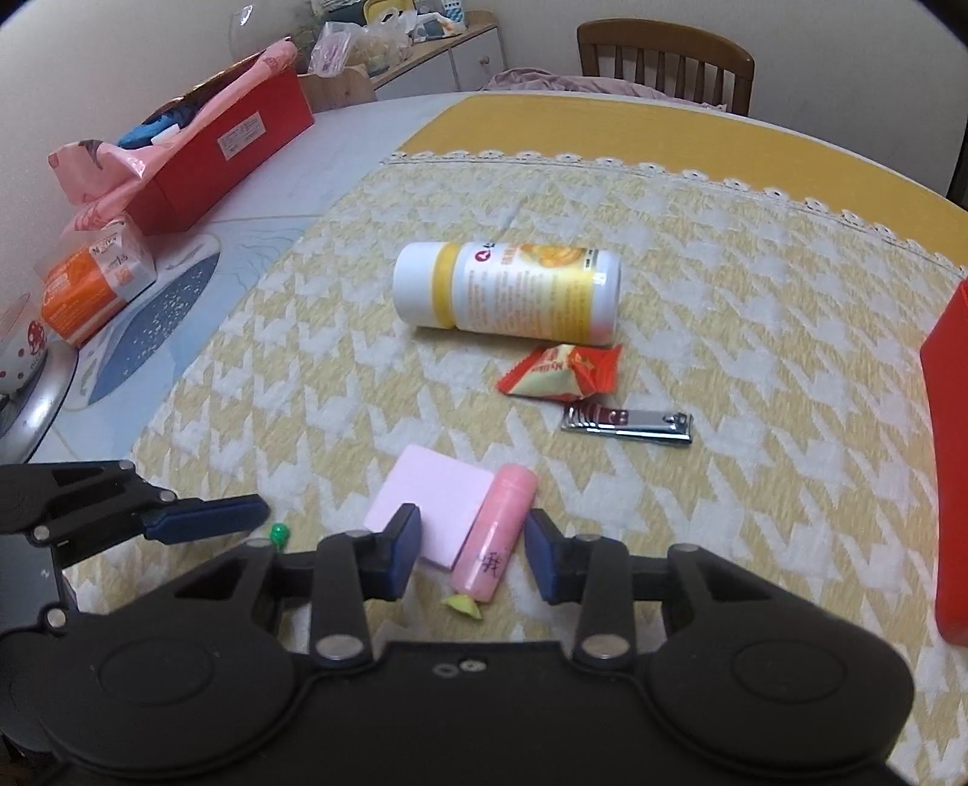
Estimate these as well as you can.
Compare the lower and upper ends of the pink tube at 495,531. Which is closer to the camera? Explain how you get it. Ends: lower 466,596; upper 523,466
Axis, upper to lower (right, down, forward): x=-0.40, y=0.82, z=-0.40
Result: the lower end
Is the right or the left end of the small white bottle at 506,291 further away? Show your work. Ends: right 619,301; left 392,286
Axis, left to right (right, down, forward): x=0.94, y=0.13, z=-0.31
Result: the left end
